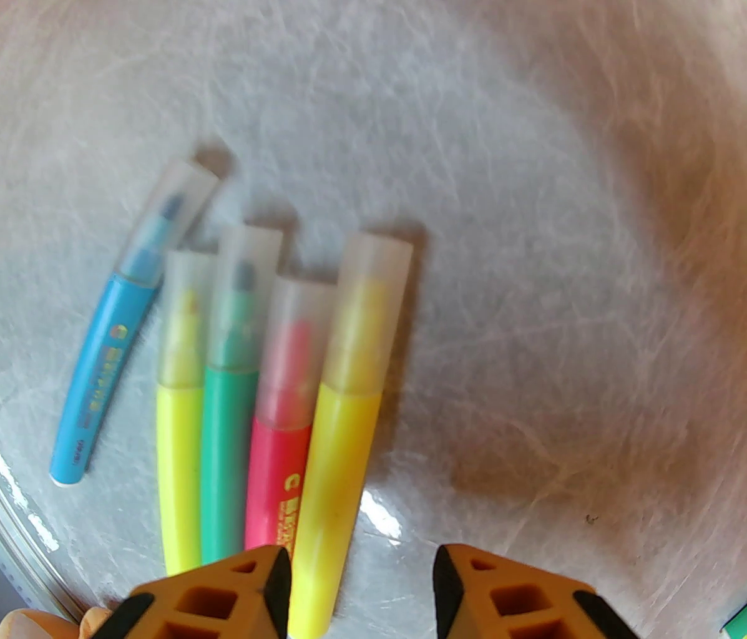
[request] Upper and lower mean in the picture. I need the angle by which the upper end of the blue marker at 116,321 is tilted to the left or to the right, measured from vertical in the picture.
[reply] right by 22 degrees
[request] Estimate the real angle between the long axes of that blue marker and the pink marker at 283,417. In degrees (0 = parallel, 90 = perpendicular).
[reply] 26 degrees
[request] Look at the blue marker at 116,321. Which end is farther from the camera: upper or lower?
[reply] lower
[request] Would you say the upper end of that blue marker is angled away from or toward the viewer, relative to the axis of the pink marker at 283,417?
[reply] toward
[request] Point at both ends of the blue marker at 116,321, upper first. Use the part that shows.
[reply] 196,164 and 63,487
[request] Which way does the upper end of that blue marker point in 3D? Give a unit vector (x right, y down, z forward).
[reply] x=0.57, y=-0.80, z=-0.16
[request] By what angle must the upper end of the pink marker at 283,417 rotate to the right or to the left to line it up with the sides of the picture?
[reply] turn it left by 8 degrees
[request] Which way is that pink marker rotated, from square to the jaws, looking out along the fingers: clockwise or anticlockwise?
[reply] clockwise
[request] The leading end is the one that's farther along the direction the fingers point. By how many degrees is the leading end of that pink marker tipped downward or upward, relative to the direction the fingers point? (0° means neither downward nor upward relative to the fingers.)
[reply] up by 70 degrees
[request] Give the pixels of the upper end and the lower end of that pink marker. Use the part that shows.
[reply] 303,280 and 267,552
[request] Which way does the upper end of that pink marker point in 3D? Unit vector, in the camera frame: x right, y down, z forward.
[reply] x=0.18, y=-0.98, z=-0.07
